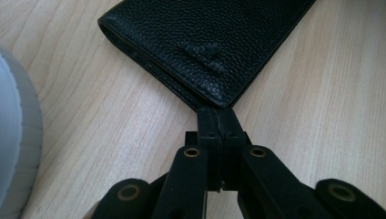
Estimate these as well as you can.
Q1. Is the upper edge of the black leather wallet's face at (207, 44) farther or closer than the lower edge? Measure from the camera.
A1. farther

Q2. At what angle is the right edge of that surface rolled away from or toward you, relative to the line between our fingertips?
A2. away from me by 9 degrees

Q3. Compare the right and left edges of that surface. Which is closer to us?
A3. the left edge

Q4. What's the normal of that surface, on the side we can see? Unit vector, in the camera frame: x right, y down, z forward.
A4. x=0.15, y=-0.30, z=-0.94

